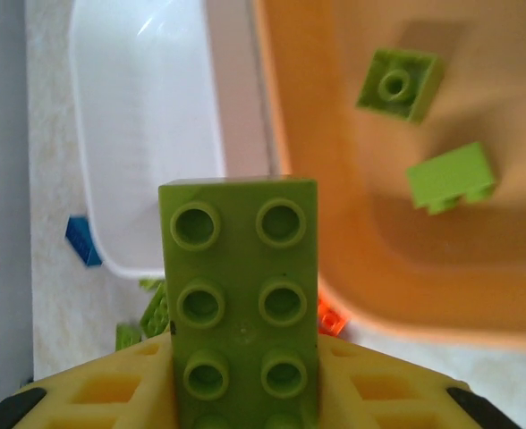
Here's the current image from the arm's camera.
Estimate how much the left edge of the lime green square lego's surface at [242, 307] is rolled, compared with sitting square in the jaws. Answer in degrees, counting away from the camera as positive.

3

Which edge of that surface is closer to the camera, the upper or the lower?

upper

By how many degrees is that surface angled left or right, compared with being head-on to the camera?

3 deg left

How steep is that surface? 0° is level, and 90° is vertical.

37 deg

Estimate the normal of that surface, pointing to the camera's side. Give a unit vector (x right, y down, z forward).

[0.00, 0.12, -0.99]

